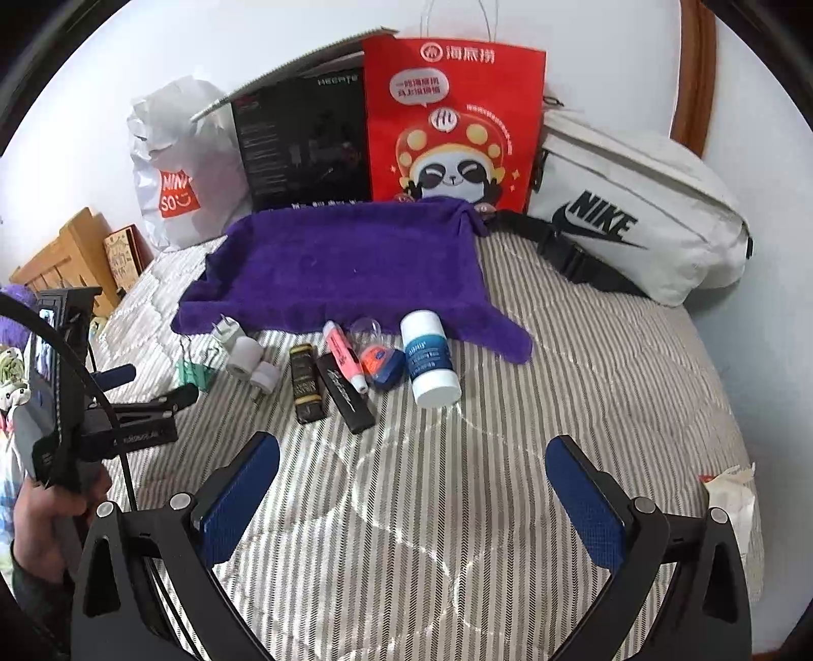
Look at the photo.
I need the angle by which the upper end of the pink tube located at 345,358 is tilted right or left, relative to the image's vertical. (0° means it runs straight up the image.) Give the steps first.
Ends: upper 326,321; lower 364,393
Result: Left by 28 deg

